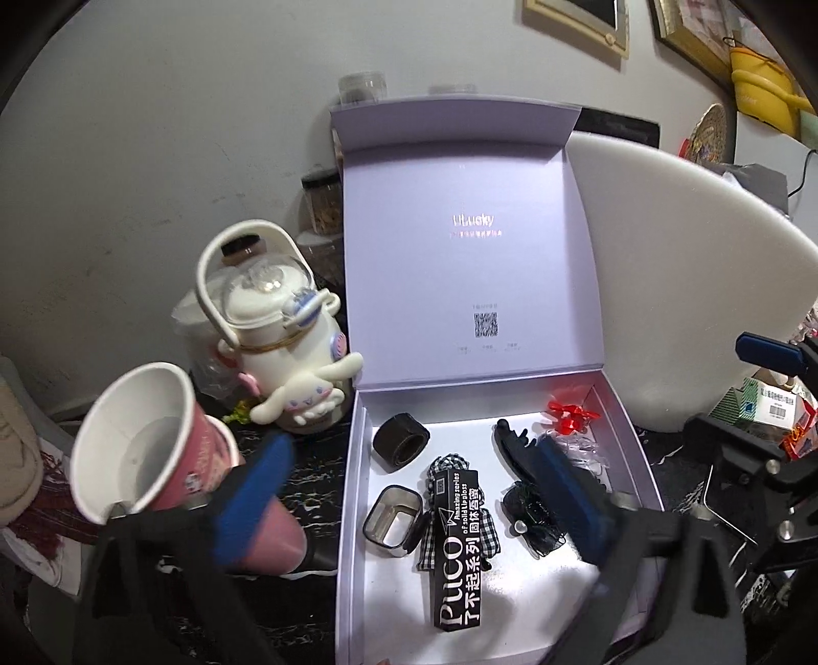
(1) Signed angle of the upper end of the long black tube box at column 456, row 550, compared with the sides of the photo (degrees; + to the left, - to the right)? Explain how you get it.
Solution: Ends: upper column 455, row 469; lower column 455, row 630
Result: 0
